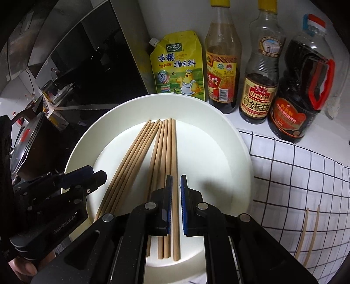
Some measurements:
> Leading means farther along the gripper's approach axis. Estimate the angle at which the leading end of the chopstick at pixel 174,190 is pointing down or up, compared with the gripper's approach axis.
Up by 45°
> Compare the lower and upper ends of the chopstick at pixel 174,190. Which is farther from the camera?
Upper
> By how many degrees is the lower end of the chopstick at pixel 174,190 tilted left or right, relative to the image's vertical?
Right by 1°
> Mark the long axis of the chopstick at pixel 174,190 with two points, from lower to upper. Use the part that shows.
176,261 and 173,118
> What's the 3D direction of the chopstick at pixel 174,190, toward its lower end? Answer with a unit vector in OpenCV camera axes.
(0.02, 0.83, -0.55)
